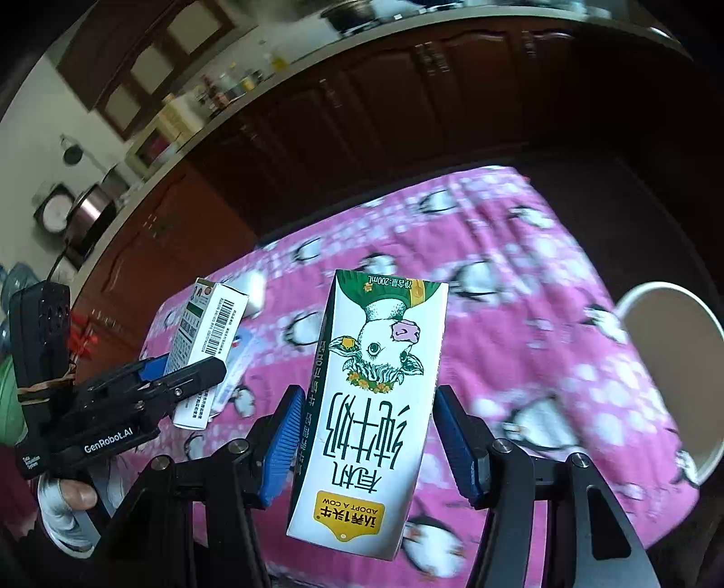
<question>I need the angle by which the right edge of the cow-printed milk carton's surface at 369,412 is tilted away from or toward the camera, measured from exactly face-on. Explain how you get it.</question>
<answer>Normal (right, down, forward): x=-0.09, y=-0.40, z=-0.91
Result: Toward by 4 degrees.</answer>
